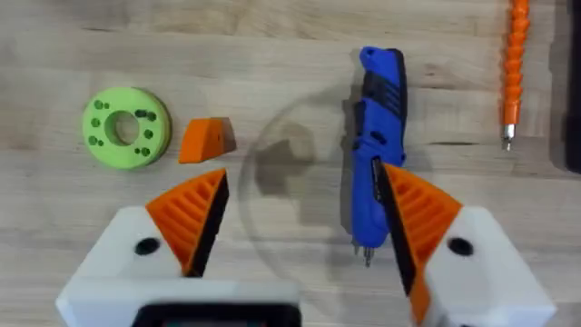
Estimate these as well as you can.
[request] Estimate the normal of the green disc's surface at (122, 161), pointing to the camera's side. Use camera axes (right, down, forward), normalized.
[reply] x=-0.02, y=0.11, z=-0.99
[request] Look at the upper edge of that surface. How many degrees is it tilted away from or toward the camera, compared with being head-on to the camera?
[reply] 7° toward.
